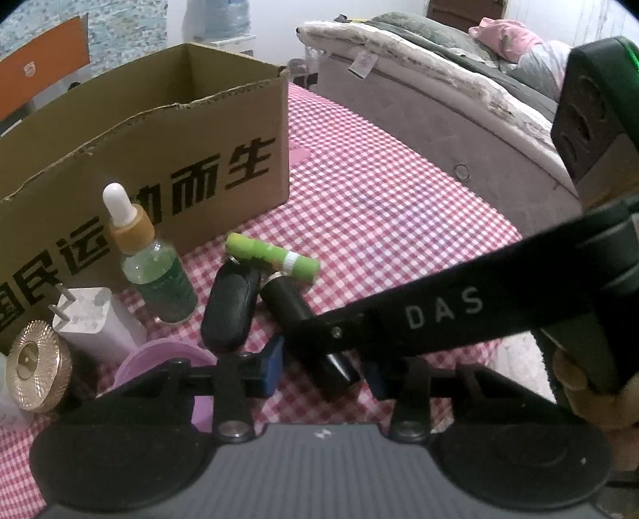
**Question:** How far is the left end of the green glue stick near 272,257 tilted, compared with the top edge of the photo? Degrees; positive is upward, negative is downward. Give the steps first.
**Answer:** Ends: left 226,239; right 318,274
Result: 21

